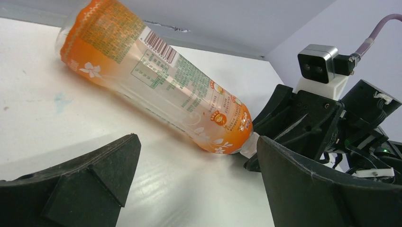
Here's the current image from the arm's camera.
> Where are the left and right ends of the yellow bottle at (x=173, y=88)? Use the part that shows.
(x=71, y=13) and (x=256, y=149)
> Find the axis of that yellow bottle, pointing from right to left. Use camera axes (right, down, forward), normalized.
(-0.74, -0.53, -0.43)
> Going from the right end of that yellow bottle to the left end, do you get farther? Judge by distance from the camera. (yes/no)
no
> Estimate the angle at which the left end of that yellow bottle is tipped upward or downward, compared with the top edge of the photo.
36 deg up
